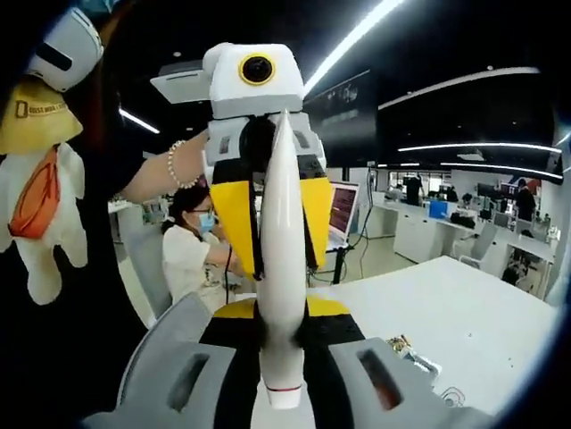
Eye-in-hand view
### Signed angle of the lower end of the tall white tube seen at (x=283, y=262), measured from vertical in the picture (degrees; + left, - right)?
1

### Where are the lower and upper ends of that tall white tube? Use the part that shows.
(x=281, y=408) and (x=284, y=111)

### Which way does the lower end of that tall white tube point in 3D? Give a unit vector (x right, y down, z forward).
x=-0.01, y=1.00, z=0.00

